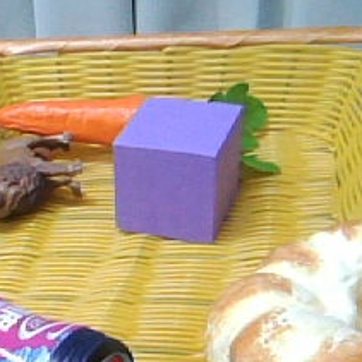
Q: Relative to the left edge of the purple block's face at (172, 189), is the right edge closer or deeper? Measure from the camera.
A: Closer.
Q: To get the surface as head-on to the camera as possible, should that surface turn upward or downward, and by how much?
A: Turn it upward by 35 deg.
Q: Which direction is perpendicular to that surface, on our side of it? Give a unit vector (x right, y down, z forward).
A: (-0.27, 0.55, -0.79)
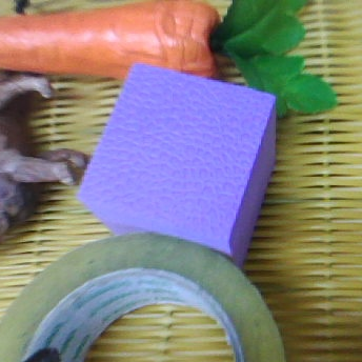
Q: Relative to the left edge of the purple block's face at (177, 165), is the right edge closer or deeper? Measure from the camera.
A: Closer.
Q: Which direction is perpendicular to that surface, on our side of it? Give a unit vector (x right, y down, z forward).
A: (-0.15, -0.38, -0.91)
